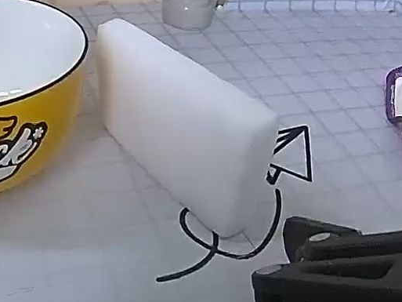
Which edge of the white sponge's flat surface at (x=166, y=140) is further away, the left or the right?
the left edge
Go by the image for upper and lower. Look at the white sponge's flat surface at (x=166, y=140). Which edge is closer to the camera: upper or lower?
the upper edge
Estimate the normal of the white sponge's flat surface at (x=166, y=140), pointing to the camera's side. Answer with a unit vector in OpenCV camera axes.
(-0.72, 0.31, -0.62)
